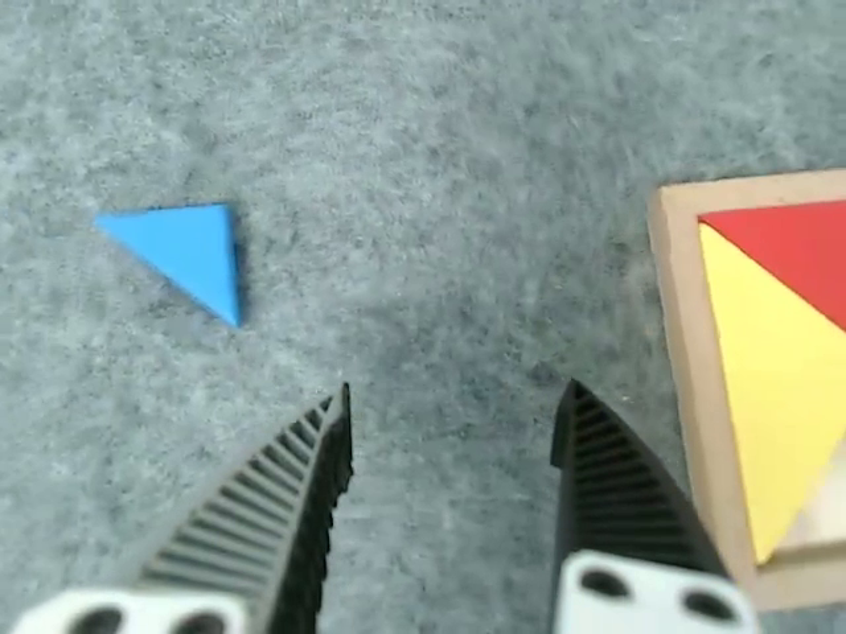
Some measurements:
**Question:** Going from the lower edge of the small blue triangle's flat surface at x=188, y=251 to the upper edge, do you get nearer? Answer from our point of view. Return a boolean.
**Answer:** False

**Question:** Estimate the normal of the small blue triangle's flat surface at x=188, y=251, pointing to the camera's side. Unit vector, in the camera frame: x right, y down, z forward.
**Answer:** [0.07, -0.14, -0.99]

